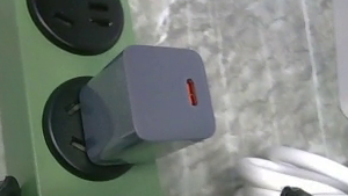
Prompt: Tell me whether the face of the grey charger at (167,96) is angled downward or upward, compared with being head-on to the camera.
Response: up

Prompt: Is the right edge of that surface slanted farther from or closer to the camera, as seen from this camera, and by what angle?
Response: 31 degrees farther

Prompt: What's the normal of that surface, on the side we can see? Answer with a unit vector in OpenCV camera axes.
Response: x=0.49, y=-0.34, z=-0.80

